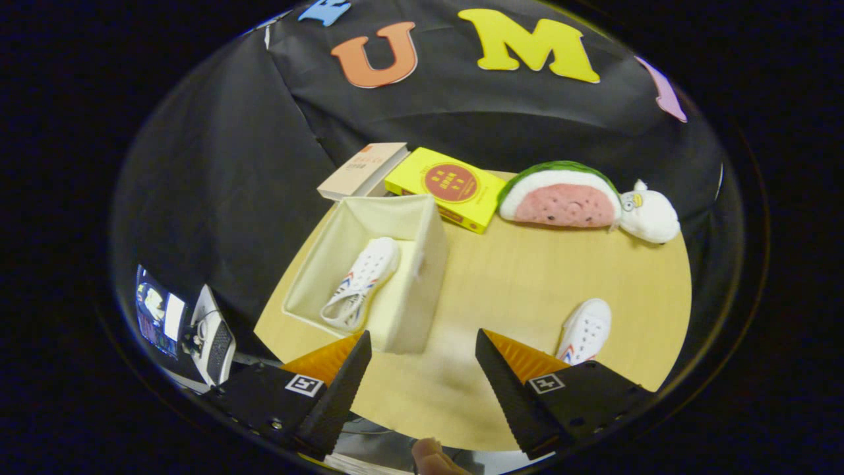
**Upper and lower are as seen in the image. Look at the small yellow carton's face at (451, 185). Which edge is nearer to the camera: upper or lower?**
lower

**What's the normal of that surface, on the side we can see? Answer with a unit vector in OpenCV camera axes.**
[0.02, -0.42, -0.91]

